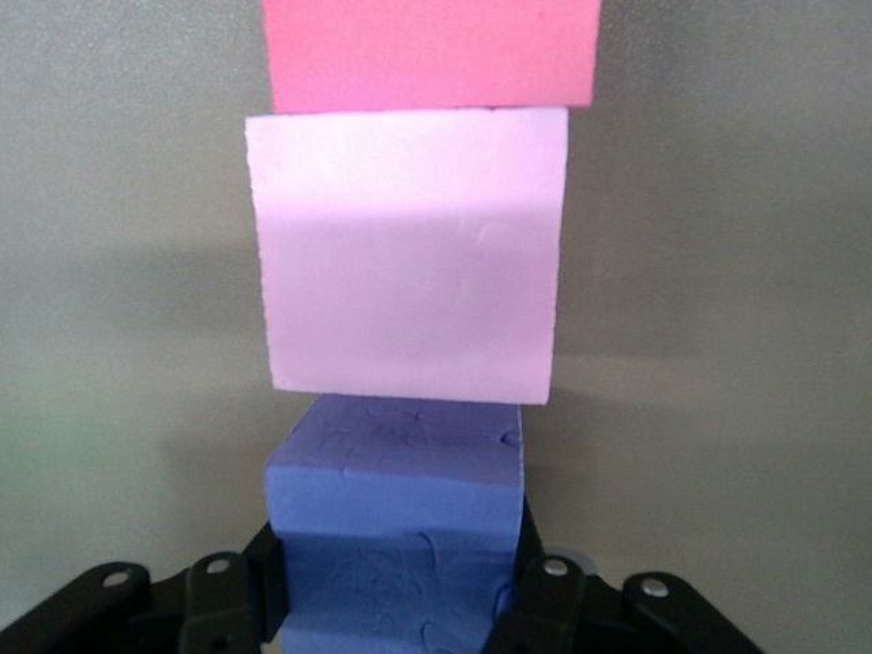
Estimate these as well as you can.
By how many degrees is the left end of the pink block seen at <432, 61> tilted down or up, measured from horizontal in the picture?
down by 1°
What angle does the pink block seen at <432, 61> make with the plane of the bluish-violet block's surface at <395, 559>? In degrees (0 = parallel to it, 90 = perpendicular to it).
1°
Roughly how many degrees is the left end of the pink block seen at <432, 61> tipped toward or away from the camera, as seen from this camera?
away by 7°
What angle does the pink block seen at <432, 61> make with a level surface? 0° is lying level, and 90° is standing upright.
2°
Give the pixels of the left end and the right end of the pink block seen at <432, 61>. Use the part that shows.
<268, 66> and <596, 58>
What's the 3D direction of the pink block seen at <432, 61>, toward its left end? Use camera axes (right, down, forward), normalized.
x=-0.99, y=-0.02, z=0.11
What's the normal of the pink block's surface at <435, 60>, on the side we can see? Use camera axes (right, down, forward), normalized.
x=-0.11, y=0.30, z=-0.95
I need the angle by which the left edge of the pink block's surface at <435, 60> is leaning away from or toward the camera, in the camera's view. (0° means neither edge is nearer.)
away by 7°
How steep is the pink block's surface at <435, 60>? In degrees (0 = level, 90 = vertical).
4°
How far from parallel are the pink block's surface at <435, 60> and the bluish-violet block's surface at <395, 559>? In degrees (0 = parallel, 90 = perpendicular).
5°
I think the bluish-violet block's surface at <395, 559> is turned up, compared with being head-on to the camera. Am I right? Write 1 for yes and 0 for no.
0
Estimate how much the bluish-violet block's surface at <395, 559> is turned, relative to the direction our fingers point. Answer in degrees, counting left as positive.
7
